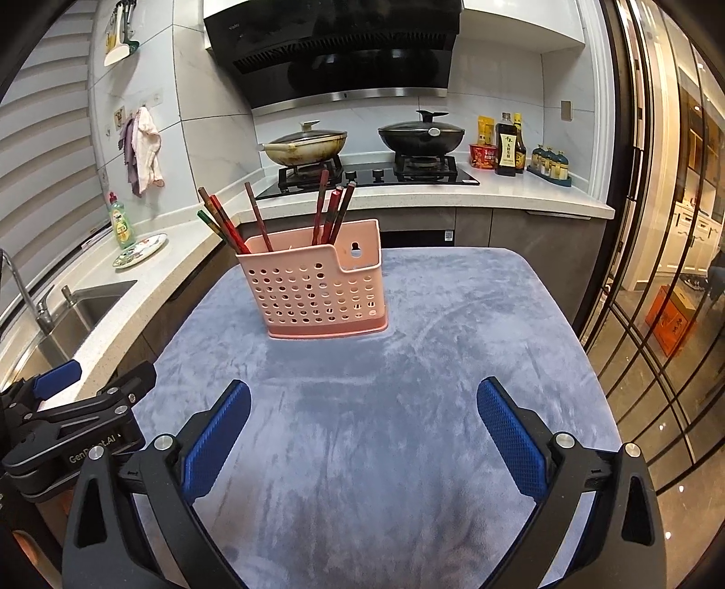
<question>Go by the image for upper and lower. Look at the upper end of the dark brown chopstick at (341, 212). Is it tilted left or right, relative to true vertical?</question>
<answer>right</answer>
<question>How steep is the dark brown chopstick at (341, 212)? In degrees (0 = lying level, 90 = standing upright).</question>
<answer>63 deg</answer>
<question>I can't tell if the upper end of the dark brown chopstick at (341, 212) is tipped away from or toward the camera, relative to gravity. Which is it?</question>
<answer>toward</answer>
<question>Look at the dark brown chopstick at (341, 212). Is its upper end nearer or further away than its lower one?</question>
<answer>nearer</answer>
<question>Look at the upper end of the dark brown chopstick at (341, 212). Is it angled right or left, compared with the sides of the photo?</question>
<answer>right</answer>
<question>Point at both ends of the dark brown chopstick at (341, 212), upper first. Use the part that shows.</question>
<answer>(353, 181) and (330, 244)</answer>
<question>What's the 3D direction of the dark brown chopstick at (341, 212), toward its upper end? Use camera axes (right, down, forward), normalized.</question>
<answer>x=0.33, y=-0.67, z=-0.67</answer>
